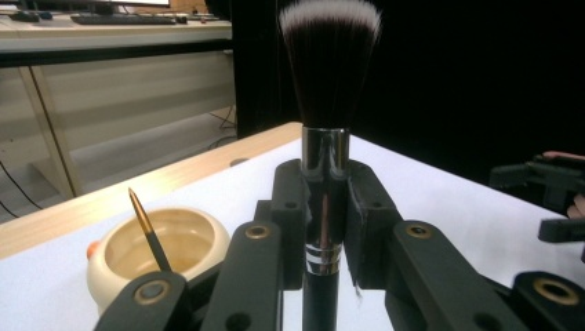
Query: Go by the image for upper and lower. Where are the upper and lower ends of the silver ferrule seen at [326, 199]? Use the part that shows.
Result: [328, 127] and [323, 274]
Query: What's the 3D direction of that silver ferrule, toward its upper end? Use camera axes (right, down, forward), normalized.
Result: [0.00, -0.96, -0.29]
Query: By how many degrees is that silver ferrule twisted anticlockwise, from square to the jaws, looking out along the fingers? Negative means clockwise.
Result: 0
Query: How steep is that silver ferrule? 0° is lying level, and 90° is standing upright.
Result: 76°
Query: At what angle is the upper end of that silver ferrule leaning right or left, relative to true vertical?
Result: left by 8°
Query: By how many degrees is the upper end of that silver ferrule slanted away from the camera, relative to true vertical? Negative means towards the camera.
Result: 12
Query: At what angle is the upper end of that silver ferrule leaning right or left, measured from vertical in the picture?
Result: right by 2°
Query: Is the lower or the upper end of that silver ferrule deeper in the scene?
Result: the lower end
